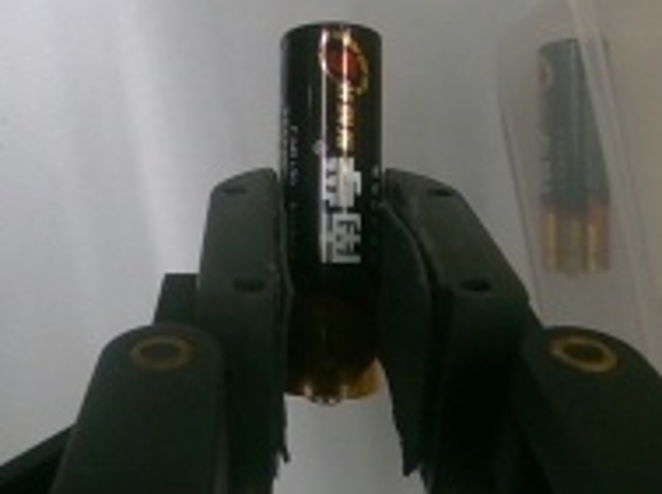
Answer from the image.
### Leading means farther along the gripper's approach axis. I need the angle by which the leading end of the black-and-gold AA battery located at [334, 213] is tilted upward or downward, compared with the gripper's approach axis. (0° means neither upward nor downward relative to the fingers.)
71 degrees upward

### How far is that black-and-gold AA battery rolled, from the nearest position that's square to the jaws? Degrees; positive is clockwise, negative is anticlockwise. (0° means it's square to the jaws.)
0

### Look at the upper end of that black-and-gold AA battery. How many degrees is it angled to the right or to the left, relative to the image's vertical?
0 degrees

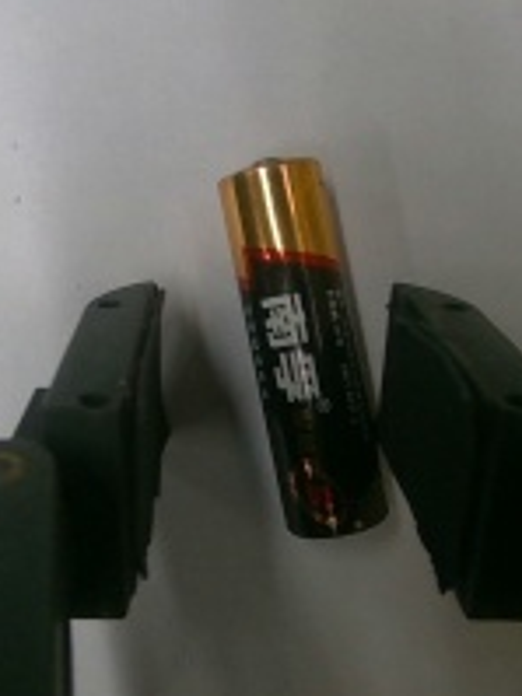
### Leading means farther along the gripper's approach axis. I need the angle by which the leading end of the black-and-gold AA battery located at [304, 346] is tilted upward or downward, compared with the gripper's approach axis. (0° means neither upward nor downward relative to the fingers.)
72 degrees upward

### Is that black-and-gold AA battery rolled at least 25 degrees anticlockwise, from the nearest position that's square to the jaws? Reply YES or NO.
NO

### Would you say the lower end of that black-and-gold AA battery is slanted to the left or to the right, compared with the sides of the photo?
to the right

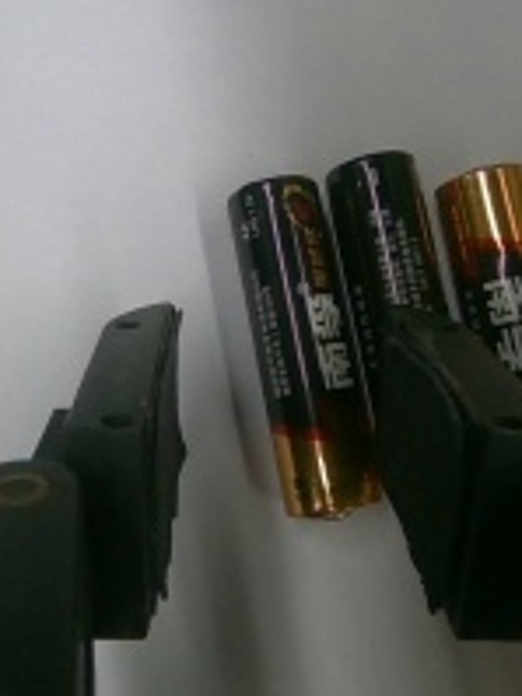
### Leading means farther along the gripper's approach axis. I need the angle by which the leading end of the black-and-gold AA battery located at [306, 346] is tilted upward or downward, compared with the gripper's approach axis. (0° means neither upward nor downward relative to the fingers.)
66 degrees upward

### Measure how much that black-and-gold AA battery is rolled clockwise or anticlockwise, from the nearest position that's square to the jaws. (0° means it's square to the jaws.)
11 degrees anticlockwise

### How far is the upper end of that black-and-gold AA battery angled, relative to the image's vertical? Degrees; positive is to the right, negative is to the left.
-11

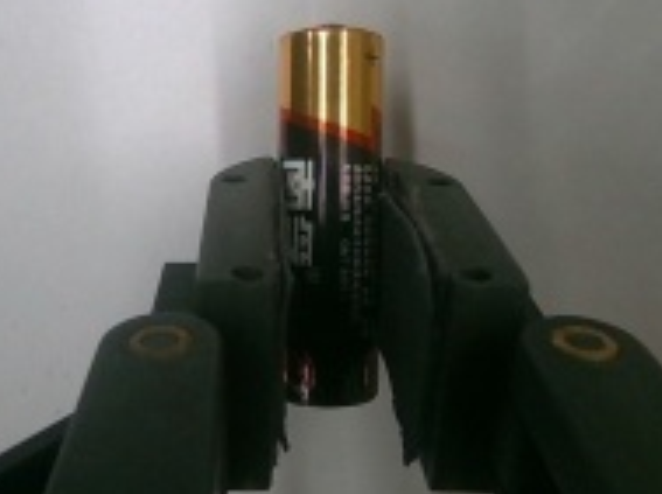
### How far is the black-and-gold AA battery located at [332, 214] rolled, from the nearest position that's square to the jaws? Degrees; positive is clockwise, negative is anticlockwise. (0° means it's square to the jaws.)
0

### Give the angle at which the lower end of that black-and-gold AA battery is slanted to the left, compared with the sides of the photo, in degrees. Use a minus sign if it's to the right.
1

